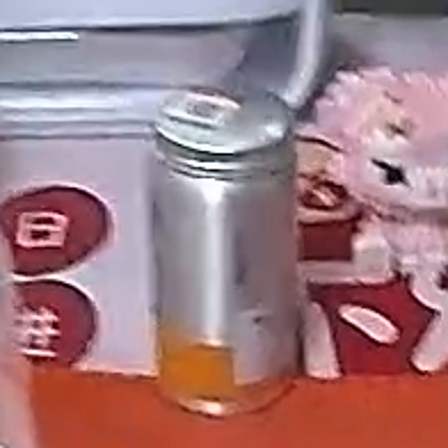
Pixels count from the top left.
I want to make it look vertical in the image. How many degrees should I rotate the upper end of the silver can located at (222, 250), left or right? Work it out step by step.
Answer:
Ends: upper (216, 90); lower (229, 411)
Result: Turn it right by 2°.
